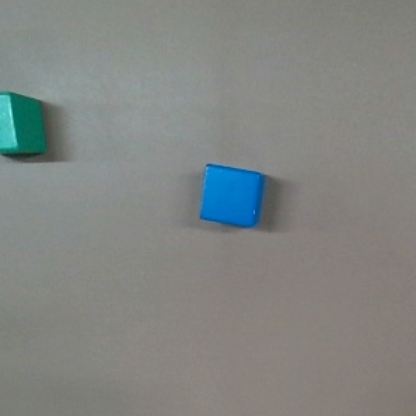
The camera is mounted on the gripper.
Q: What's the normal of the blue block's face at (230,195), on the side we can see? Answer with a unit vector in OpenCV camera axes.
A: (-0.19, 0.16, -0.97)
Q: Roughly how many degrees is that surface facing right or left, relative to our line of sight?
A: Left by 9 degrees.
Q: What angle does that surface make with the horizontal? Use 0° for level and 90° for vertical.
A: 7 degrees.
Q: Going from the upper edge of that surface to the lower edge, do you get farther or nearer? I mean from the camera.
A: Farther.
